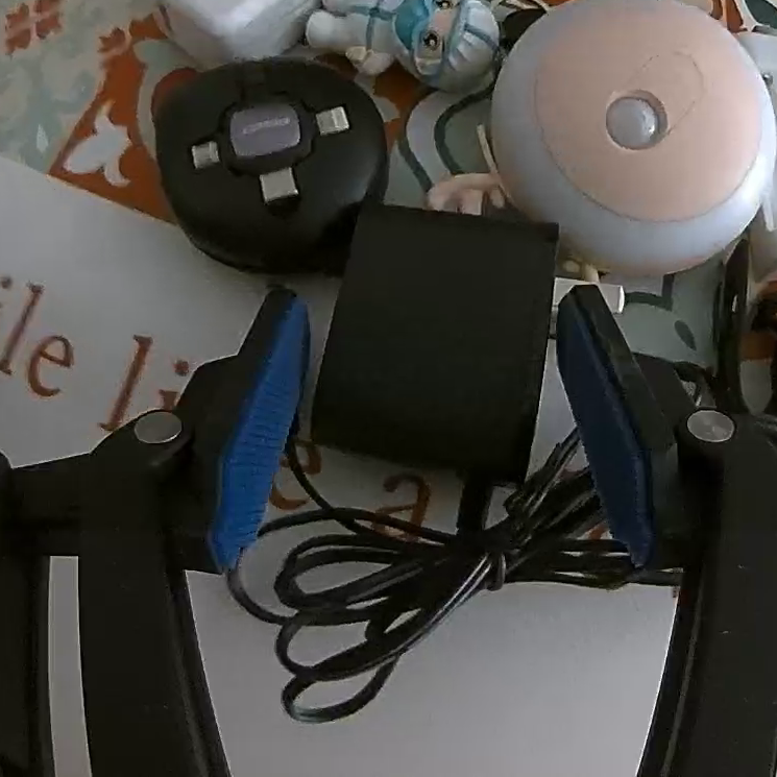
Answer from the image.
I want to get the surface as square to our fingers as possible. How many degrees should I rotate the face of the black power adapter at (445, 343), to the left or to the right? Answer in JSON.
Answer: {"turn": "right", "degrees": 9}
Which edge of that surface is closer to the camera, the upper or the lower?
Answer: lower
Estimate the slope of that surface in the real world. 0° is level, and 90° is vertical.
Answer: 10°
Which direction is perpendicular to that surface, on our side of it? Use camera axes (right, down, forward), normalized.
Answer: (-0.18, -0.10, -0.98)
